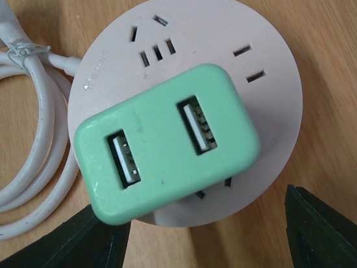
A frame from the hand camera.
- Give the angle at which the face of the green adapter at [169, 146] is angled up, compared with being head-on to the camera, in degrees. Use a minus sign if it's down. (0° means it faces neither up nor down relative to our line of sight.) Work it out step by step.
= Normal (right, down, forward): x=-0.26, y=-0.10, z=-0.96
Result: 3
